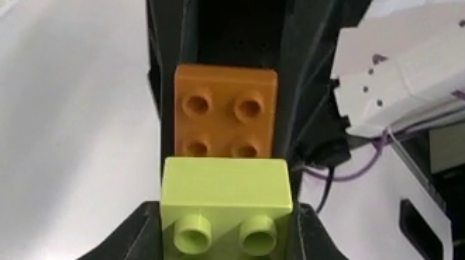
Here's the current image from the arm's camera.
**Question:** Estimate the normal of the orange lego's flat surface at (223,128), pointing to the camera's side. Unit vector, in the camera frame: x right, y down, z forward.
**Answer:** x=-0.05, y=0.42, z=-0.91

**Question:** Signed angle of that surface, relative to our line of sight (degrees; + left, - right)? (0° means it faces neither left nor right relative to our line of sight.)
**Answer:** 4

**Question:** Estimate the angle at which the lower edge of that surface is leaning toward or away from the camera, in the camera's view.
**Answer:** Away by 25 degrees.

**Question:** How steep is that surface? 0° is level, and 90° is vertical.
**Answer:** 71 degrees.

